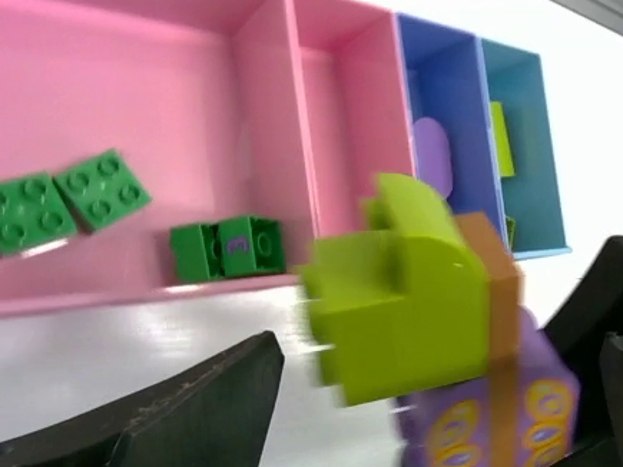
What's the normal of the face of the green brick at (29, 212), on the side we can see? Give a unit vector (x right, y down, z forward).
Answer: x=0.45, y=-0.14, z=-0.88
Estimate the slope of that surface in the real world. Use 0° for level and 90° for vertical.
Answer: 3°
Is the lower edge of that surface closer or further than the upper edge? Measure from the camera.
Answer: closer
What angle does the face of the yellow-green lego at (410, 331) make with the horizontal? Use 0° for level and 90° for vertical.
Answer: 44°
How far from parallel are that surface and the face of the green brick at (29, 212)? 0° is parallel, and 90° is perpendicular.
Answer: 42°
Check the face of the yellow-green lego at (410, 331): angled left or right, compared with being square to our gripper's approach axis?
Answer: right
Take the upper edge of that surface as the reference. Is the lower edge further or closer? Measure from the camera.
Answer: further
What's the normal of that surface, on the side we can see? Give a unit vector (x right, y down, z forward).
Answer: x=0.05, y=0.44, z=-0.90
